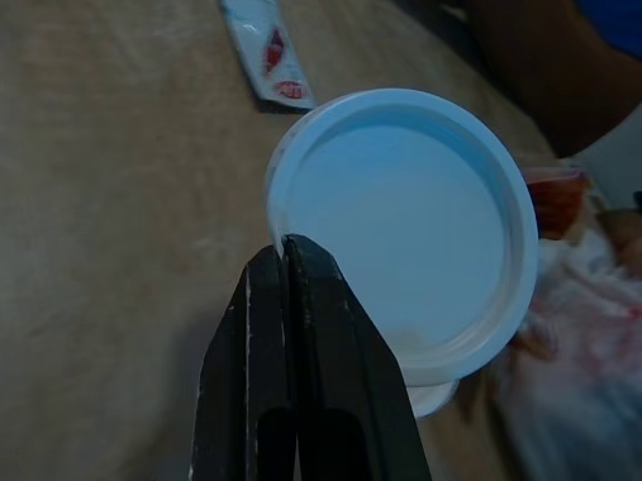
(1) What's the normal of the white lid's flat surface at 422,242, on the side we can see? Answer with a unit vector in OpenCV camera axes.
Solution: (0.31, -0.11, -0.94)
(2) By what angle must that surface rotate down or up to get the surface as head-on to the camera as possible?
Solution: Turn it down by 7°.
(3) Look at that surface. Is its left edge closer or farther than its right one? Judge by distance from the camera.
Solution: Closer.
